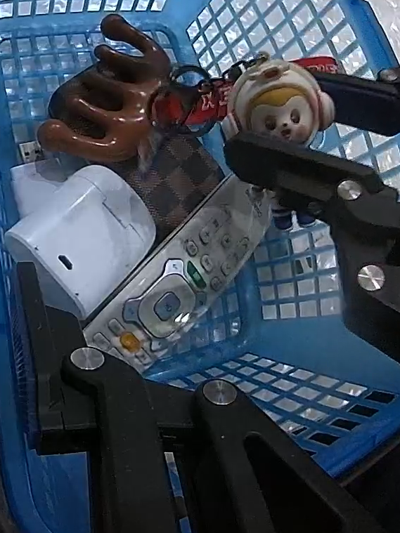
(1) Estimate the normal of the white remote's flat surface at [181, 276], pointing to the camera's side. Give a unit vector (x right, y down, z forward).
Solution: (0.57, 0.21, -0.79)
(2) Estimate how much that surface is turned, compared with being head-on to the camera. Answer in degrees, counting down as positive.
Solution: 16
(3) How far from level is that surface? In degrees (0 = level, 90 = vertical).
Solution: 19 degrees.
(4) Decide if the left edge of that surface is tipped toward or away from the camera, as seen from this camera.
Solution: Toward.
